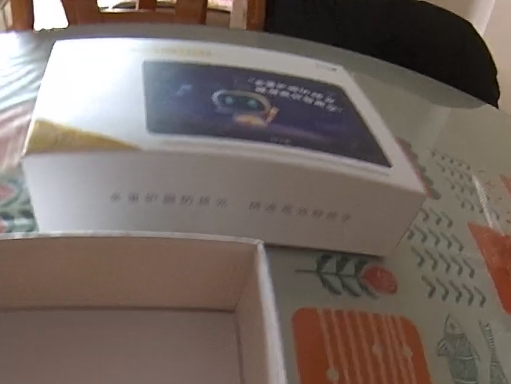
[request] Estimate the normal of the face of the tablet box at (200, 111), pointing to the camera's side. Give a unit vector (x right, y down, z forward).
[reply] (0.22, -0.74, -0.63)
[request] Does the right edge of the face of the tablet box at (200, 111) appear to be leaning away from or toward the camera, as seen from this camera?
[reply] Away from the camera.
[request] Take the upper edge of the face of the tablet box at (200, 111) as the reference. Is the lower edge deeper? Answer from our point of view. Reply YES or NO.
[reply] NO
